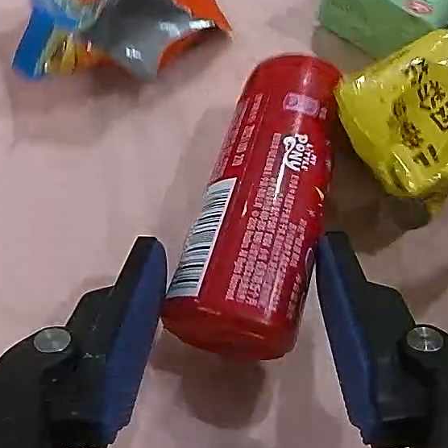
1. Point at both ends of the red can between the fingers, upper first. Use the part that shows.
<301, 53> and <225, 357>
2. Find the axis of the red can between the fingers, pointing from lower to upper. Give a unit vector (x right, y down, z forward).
x=0.25, y=-0.87, z=0.43
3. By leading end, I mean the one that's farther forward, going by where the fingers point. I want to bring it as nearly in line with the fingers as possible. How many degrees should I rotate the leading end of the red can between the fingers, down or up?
Turn it 37 deg down
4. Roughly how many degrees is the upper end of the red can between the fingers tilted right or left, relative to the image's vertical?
14 deg right
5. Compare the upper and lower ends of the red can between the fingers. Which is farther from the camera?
Upper
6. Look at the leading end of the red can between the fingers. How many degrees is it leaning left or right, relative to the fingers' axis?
17 deg right
